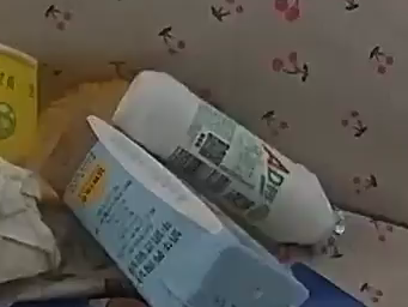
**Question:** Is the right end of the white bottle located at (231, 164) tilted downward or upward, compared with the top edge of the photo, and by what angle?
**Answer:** 36° down

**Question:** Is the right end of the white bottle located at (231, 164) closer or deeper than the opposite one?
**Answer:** deeper

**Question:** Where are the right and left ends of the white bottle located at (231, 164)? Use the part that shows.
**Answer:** (332, 242) and (126, 91)

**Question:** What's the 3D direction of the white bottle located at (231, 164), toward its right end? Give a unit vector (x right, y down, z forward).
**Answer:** [0.79, 0.55, 0.26]

